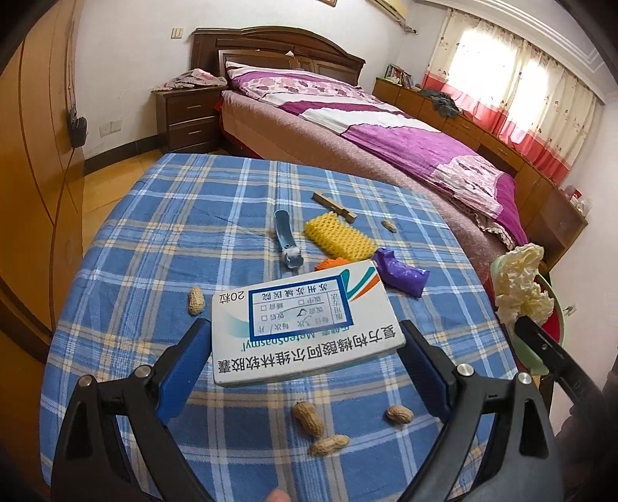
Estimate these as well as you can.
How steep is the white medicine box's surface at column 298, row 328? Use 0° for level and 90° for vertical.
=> 18 deg
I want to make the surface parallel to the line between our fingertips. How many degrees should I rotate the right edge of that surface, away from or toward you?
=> turn it 6 deg away from me
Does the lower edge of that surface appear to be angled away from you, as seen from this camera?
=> no
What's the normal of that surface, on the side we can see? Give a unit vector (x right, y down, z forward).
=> [-0.07, -0.62, -0.78]
